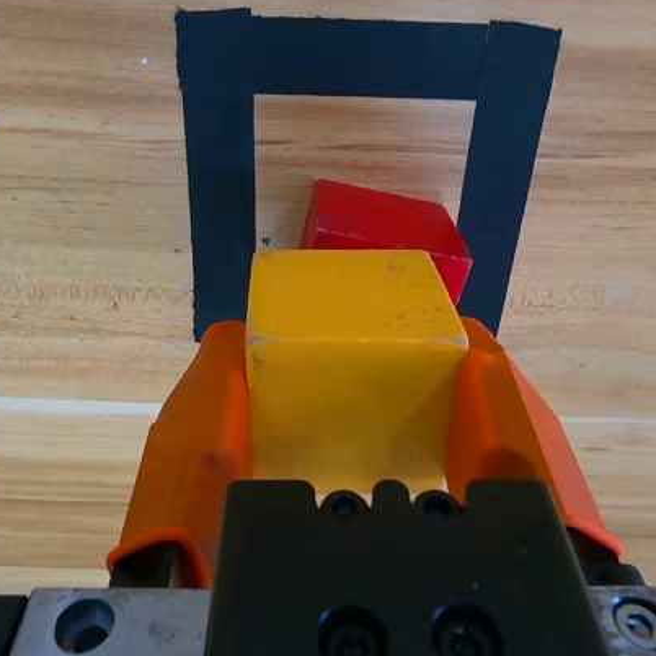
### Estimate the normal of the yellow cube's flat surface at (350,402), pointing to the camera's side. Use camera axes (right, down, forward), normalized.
[0.03, 0.53, -0.85]

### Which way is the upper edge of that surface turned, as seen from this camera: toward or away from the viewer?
toward the viewer

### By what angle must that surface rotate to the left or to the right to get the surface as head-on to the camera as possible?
turn it 4 degrees to the left

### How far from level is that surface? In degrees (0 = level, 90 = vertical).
1 degree

